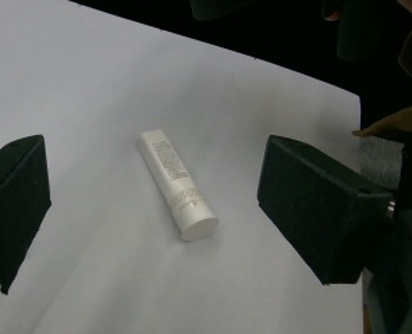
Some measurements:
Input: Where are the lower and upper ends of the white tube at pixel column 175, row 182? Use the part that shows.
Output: column 203, row 236 and column 147, row 130
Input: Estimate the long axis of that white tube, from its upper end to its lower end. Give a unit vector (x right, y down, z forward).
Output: x=0.45, y=0.71, z=-0.54
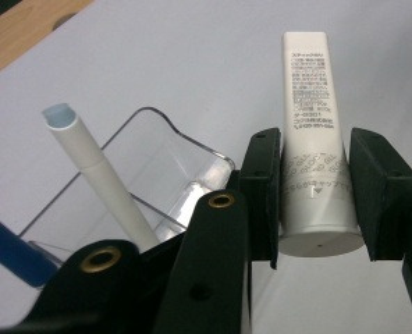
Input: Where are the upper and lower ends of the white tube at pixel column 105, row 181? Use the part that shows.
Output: column 51, row 107 and column 152, row 247
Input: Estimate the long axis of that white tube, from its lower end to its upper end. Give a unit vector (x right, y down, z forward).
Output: x=-0.32, y=-0.78, z=-0.54
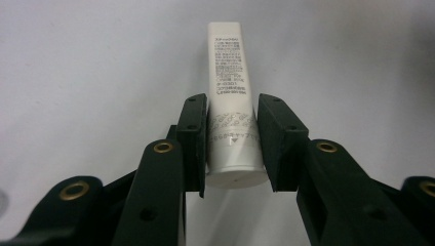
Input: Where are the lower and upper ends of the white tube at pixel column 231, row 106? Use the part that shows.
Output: column 239, row 188 and column 224, row 21
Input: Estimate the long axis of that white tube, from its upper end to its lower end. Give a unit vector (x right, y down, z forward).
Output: x=0.05, y=0.89, z=-0.46
